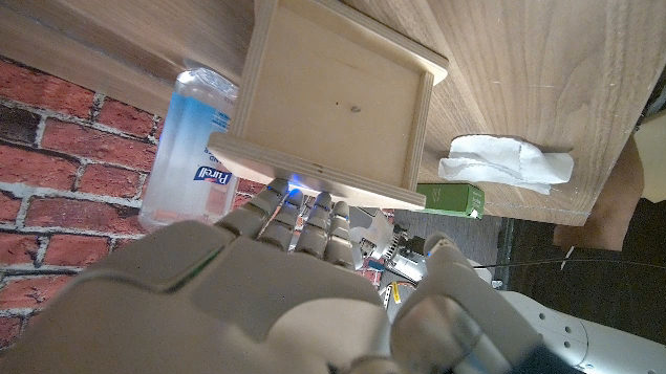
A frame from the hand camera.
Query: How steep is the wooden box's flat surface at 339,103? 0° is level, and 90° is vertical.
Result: 88°
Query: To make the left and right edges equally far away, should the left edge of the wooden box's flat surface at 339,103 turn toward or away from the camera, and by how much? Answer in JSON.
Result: {"turn": "away", "degrees": 26}
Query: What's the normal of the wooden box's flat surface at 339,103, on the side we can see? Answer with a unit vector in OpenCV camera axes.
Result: x=0.39, y=-0.06, z=-0.92
